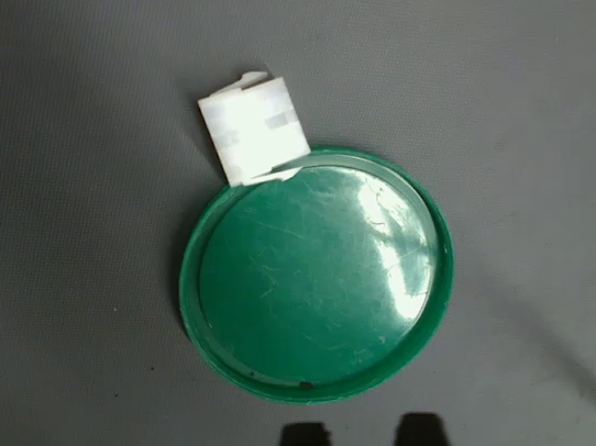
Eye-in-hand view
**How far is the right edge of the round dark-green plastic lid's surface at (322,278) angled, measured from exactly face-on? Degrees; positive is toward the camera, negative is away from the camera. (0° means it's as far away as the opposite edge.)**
-11

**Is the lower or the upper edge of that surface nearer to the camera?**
Upper.

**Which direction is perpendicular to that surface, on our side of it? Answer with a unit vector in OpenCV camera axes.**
[0.13, 0.29, -0.95]

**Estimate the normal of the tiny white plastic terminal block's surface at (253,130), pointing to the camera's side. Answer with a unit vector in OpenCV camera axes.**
[0.11, 0.27, -0.96]

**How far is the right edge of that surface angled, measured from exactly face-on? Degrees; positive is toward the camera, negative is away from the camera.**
-3

